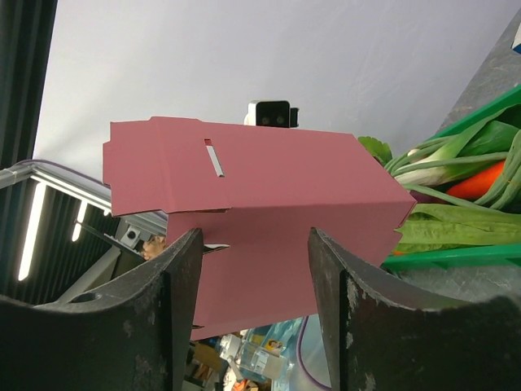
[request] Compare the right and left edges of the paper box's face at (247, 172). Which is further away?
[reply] right
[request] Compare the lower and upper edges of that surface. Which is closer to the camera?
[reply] lower
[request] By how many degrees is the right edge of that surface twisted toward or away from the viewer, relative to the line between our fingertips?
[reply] 14 degrees away
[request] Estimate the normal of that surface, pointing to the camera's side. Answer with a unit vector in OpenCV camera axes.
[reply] x=0.25, y=-0.76, z=-0.60
